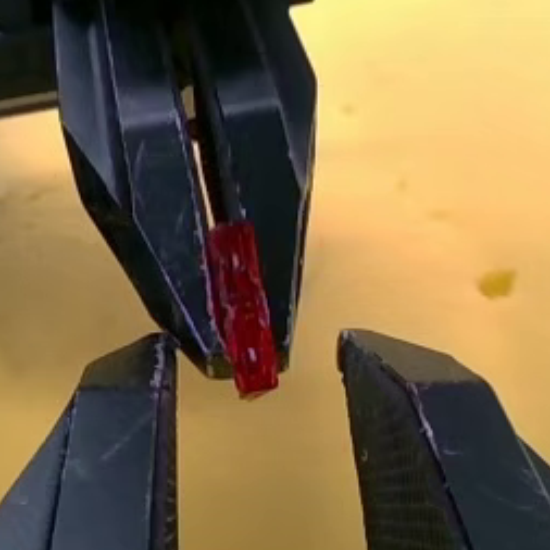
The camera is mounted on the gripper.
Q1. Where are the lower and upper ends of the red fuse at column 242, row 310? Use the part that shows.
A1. column 262, row 396 and column 222, row 224

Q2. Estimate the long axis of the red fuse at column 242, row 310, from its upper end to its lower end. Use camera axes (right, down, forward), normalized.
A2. (0.22, 0.81, -0.55)

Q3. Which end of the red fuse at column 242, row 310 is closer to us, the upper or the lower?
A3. lower

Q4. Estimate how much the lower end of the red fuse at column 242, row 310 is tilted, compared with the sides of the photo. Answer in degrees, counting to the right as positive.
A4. 13

